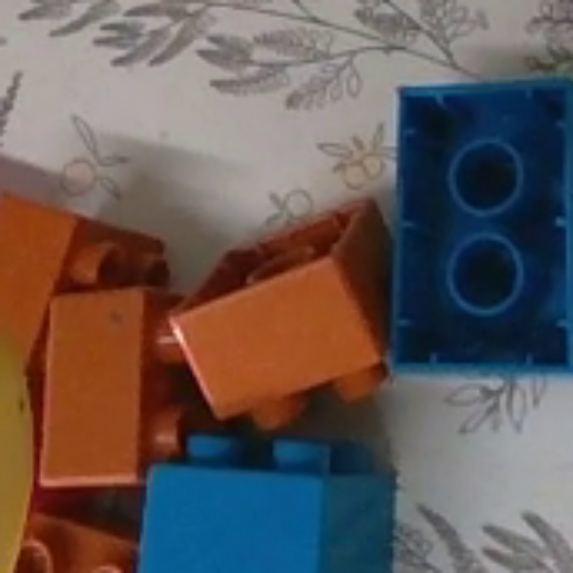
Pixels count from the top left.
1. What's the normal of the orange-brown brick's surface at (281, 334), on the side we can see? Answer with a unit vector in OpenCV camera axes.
x=-0.28, y=0.32, z=-0.91
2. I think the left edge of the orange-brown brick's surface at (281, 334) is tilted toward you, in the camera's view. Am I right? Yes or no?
No.
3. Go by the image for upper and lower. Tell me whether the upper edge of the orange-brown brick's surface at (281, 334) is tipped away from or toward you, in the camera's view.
Toward.
